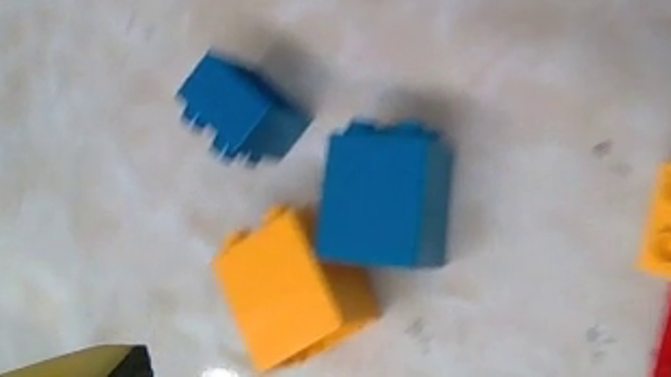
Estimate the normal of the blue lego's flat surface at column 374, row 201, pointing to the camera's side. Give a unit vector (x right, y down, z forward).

x=-0.40, y=-0.07, z=-0.92

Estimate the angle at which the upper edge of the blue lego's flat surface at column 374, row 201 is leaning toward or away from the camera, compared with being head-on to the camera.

3 degrees away from the camera

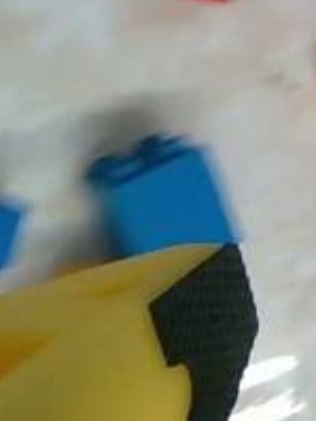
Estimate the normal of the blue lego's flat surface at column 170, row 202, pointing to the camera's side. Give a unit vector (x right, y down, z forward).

x=0.36, y=0.14, z=-0.92

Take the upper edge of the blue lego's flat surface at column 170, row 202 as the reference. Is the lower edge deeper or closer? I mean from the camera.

deeper

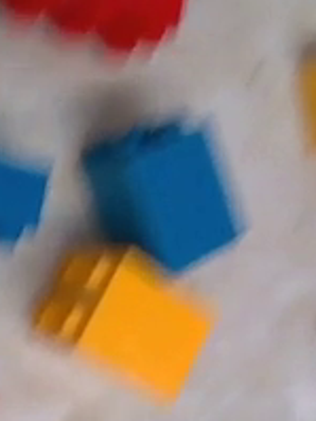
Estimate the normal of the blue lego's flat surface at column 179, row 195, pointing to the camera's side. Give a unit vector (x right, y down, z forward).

x=0.52, y=0.00, z=-0.85

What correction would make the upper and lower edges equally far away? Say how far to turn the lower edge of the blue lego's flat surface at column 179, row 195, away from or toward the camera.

turn it 1 degree away from the camera

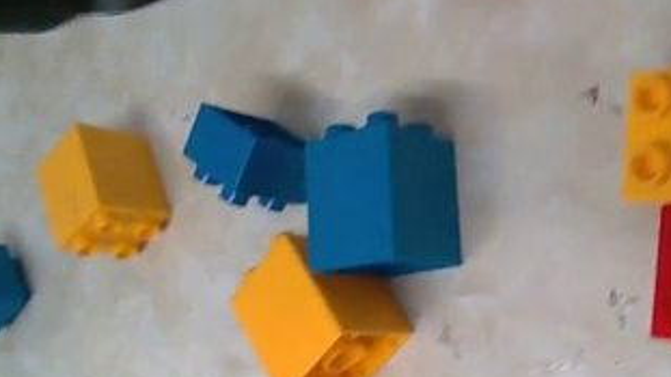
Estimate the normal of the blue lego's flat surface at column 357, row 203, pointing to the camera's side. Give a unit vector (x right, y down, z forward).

x=-0.68, y=-0.13, z=-0.72

